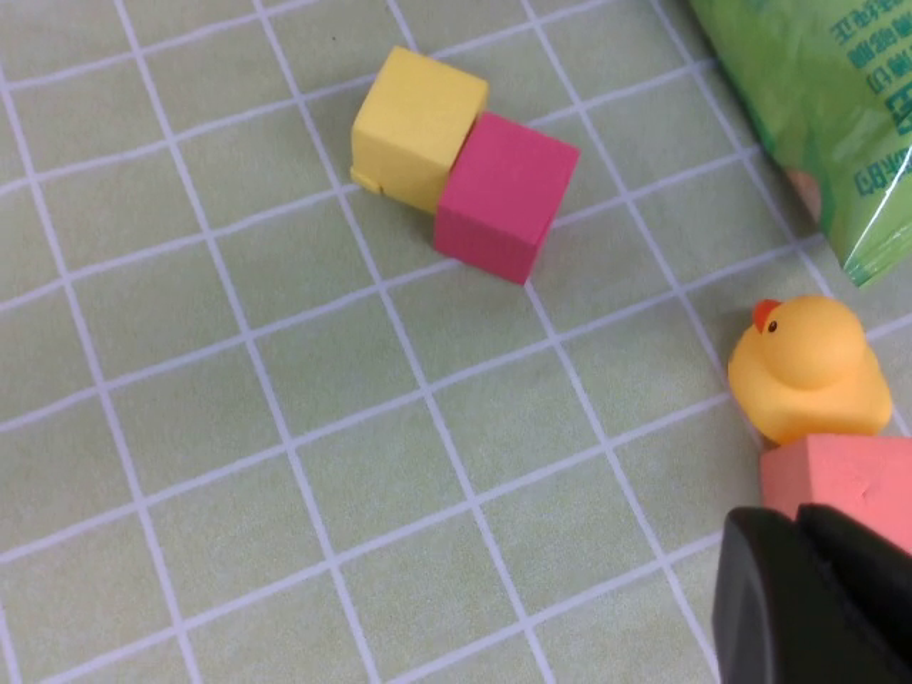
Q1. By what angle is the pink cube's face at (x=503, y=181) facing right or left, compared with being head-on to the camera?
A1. Right by 7 degrees

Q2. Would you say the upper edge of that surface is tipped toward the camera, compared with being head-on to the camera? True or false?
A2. False

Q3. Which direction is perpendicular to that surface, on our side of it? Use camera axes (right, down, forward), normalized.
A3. (0.05, -0.30, -0.95)

